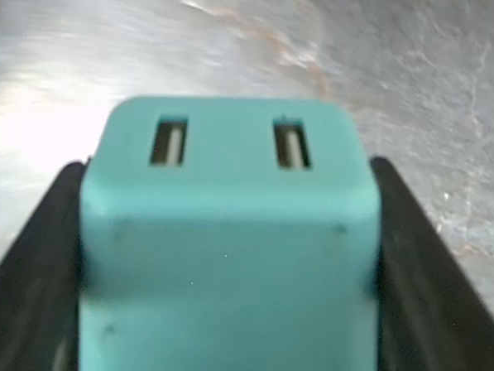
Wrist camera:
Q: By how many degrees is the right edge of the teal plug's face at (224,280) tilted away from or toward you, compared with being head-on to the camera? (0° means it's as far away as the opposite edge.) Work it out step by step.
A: Normal (right, down, forward): (0.01, 0.60, -0.80)
Result: toward by 2°
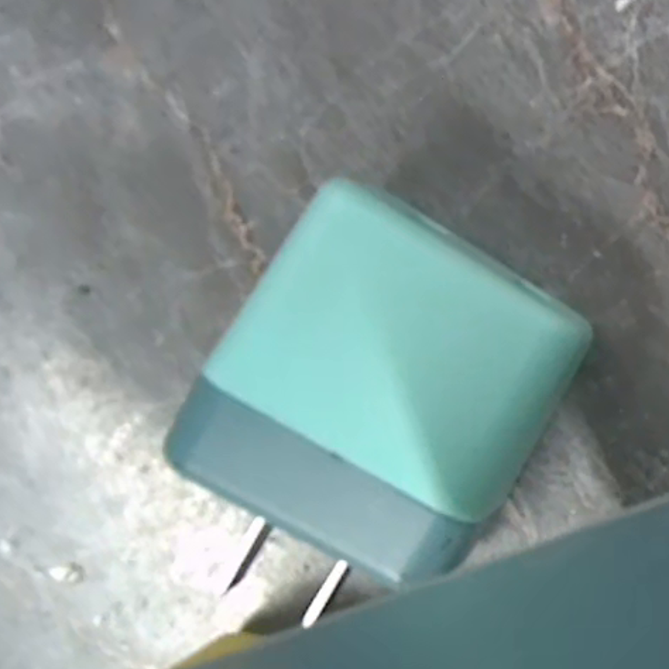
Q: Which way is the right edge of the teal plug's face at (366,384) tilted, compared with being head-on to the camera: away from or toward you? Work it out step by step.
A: Normal (right, down, forward): (-0.32, 0.02, -0.95)
Result: toward
